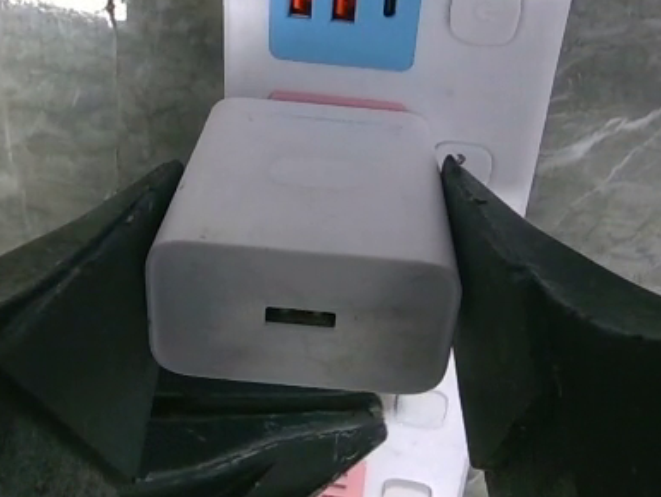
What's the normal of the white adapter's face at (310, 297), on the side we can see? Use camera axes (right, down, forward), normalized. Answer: x=-0.05, y=0.57, z=-0.82
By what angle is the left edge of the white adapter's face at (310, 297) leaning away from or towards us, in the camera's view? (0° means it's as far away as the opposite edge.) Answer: 6 degrees away from us
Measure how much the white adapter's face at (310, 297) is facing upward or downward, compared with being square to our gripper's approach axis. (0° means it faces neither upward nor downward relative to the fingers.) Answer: 28 degrees upward
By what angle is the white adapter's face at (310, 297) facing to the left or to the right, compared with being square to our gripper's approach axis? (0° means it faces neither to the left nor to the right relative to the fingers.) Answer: 2 degrees to the left
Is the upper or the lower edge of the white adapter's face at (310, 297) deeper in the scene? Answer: the lower edge
